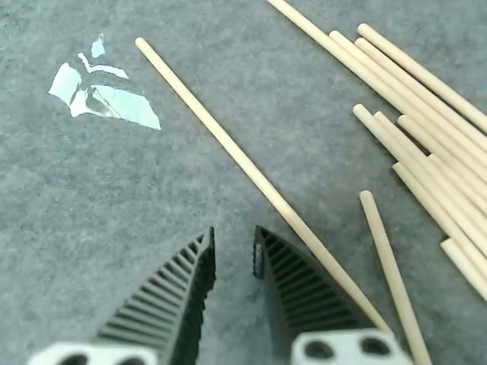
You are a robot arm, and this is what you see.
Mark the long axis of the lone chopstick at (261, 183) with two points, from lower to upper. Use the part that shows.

(391, 333) and (137, 38)

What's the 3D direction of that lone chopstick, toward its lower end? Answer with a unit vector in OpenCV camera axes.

x=0.62, y=0.74, z=-0.28

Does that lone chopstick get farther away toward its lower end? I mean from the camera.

No

